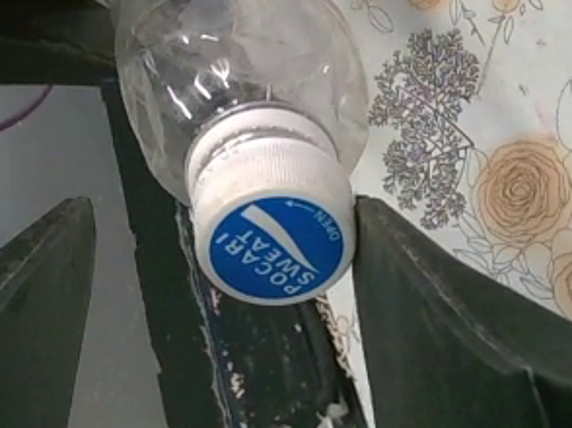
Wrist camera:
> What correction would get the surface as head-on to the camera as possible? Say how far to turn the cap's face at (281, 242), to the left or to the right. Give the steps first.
Normal (right, down, forward): x=0.12, y=0.58, z=-0.81
Result: turn it left by 8 deg
